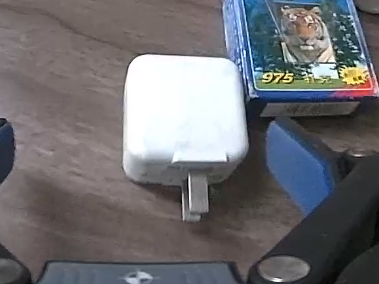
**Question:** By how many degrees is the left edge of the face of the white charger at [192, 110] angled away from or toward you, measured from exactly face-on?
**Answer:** toward me by 10 deg

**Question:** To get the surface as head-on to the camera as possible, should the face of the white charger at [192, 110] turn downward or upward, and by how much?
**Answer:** turn it downward by 24 deg

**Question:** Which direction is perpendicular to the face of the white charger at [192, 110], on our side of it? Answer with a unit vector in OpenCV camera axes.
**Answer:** x=0.16, y=-0.35, z=-0.92

